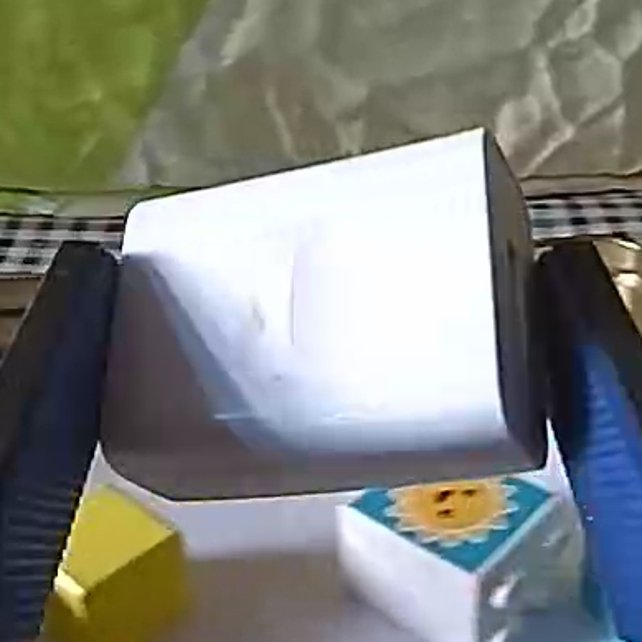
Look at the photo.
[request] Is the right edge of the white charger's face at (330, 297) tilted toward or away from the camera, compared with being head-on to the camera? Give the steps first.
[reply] Normal (right, down, forward): [-0.41, -0.28, -0.87]
Result: Toward the camera
